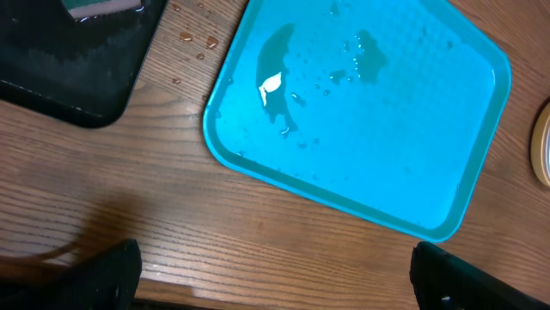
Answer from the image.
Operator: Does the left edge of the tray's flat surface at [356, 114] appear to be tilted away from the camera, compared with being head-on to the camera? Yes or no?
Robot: no
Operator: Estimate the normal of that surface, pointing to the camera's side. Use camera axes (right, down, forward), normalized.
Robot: (0.36, 0.13, -0.92)
